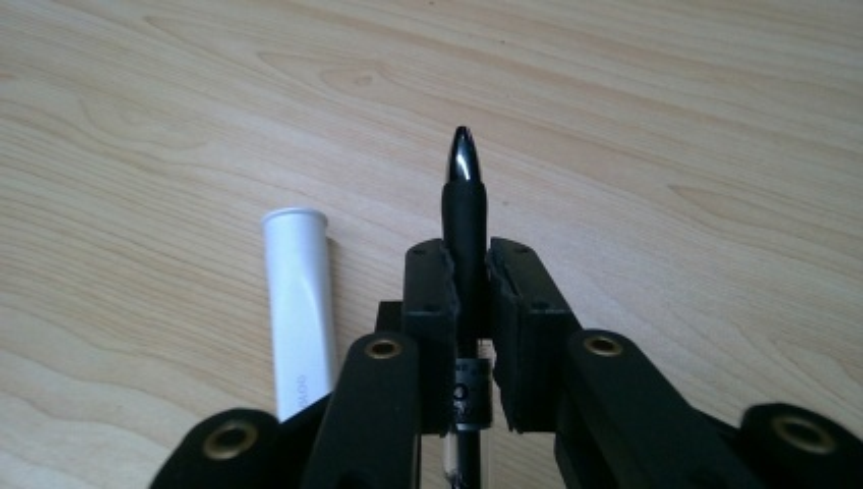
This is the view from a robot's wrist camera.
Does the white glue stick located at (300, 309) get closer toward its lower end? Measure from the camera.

Yes

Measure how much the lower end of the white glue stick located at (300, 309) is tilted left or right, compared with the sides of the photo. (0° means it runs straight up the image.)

4° right

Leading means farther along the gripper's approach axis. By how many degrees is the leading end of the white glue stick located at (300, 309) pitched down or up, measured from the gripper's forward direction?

51° up

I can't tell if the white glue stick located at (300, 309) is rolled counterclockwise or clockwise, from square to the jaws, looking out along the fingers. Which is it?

Counterclockwise

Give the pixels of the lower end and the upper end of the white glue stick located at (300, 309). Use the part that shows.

(309, 414) and (293, 209)

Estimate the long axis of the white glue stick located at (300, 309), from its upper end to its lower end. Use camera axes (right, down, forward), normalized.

(0.18, 0.92, -0.35)

